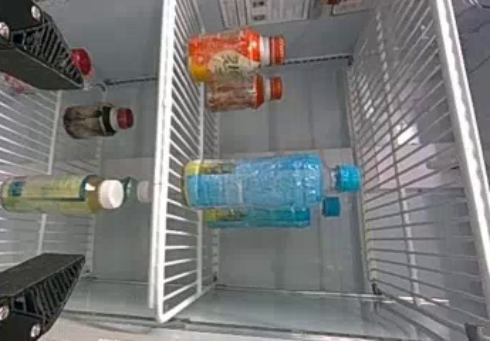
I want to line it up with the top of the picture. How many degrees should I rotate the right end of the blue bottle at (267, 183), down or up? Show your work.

Ends: right (360, 177); left (184, 188)
Result: turn it down by 3°

